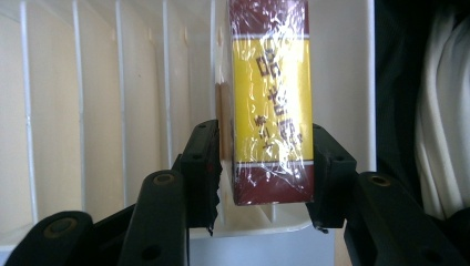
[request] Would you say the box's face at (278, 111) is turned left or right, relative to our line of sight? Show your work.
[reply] Normal (right, down, forward): (0.09, 0.03, -1.00)
Result: right
